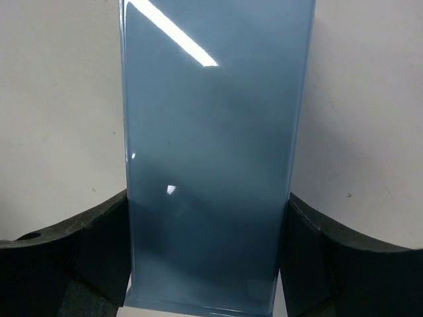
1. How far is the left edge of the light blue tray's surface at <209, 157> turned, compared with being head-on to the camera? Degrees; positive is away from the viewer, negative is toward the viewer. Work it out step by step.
Normal (right, down, forward): (-0.10, 0.25, -0.96)
Result: 6
